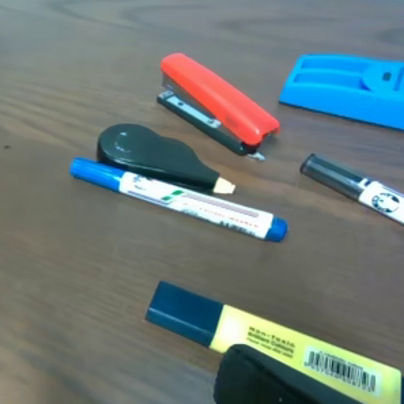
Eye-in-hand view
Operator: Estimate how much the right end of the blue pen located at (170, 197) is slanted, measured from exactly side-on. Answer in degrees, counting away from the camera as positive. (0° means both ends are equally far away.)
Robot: -7
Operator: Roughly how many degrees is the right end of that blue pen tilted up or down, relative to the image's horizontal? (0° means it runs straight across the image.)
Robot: Down by 17°.
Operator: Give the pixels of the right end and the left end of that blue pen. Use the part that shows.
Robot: (286, 232) and (71, 166)
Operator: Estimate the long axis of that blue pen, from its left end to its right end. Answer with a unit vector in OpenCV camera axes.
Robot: (0.95, 0.32, -0.05)
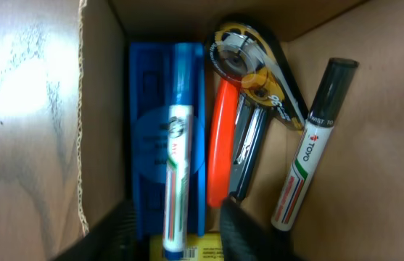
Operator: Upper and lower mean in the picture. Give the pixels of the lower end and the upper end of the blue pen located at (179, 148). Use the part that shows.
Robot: (173, 260) and (184, 43)
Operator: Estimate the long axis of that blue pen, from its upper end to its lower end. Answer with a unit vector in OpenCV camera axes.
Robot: (-0.05, 1.00, 0.05)
